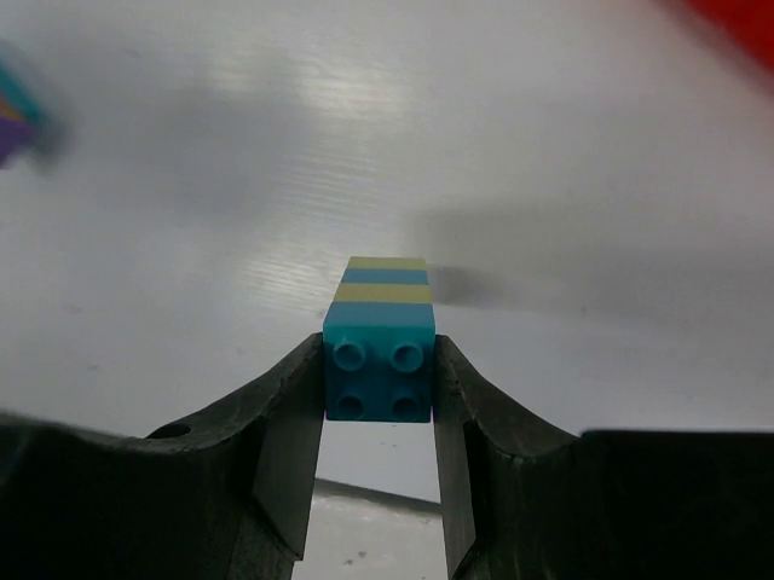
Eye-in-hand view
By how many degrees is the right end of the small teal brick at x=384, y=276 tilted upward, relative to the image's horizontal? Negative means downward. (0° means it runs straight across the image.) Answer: -2
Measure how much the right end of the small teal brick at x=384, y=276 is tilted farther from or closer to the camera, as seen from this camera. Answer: 2° closer
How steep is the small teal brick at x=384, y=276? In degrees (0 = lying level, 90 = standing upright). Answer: 8°
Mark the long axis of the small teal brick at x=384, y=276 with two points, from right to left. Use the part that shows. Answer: x=427, y=277 and x=341, y=275
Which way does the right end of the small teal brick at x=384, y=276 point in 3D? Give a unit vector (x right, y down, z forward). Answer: (1.00, 0.03, -0.04)
